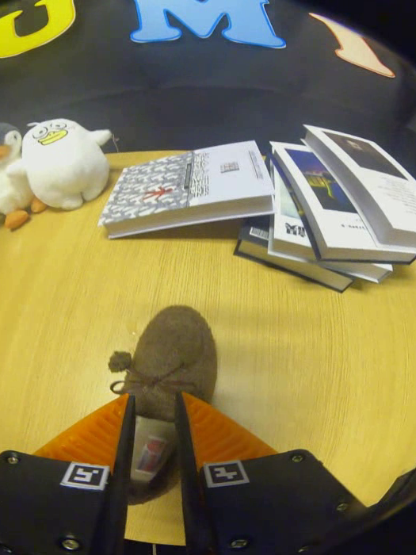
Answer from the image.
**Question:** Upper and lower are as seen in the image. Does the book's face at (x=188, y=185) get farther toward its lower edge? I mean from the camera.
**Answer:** No.

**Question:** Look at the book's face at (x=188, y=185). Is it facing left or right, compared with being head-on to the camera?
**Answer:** Left.

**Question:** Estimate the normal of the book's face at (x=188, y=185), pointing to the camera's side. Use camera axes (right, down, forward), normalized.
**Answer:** (-0.24, -0.49, -0.84)

